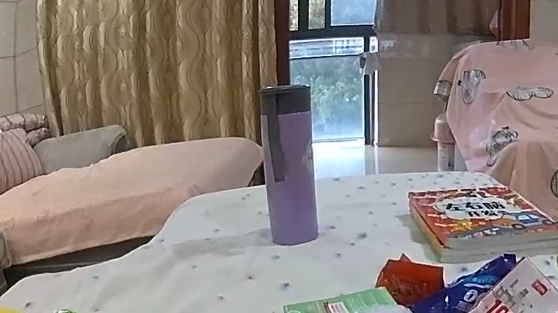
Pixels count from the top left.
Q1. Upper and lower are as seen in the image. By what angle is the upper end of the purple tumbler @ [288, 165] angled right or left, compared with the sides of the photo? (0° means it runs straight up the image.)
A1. Left by 5°

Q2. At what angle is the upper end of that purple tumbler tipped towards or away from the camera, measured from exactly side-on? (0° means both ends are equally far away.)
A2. Towards by 15°

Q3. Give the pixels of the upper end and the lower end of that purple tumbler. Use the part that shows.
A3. [282, 85] and [296, 244]

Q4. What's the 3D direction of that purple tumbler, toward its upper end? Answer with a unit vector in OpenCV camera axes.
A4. [-0.10, -0.97, -0.22]

